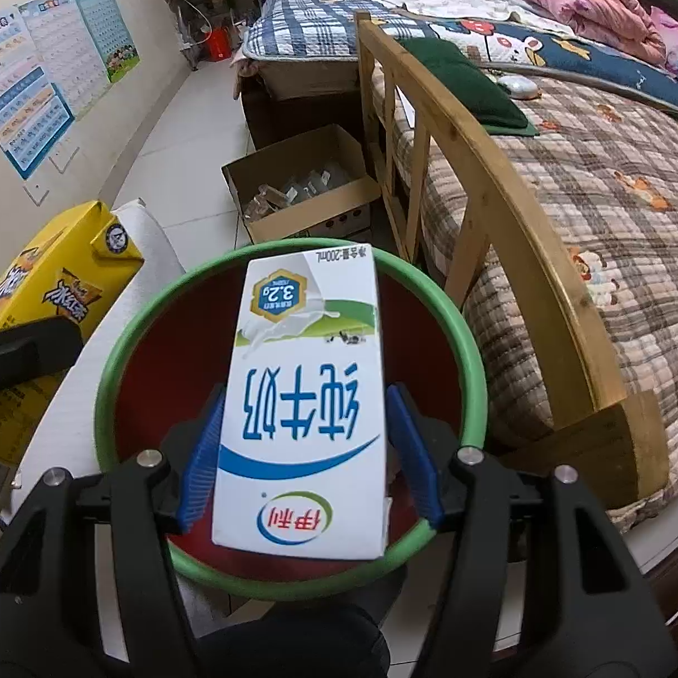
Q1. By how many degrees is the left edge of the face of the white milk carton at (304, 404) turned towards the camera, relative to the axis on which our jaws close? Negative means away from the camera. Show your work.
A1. Normal (right, down, forward): (-0.16, -0.45, -0.88)
Line between the fingertips: (1.00, 0.00, 0.09)
Result: -14

